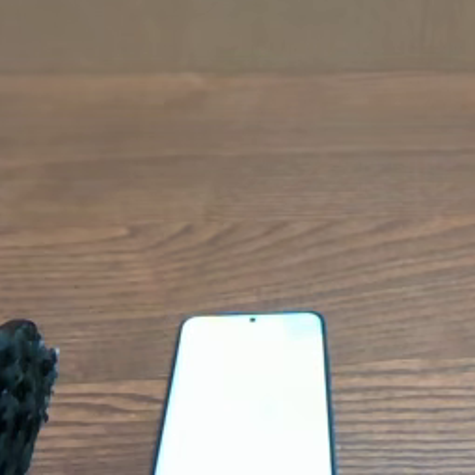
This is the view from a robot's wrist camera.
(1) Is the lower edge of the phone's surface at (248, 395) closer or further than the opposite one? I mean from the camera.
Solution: Closer.
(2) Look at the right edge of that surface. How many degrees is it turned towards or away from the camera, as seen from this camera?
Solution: Towards the camera by 6°.
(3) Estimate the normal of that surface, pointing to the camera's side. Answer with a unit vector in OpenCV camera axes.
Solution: [-0.09, -0.77, -0.63]
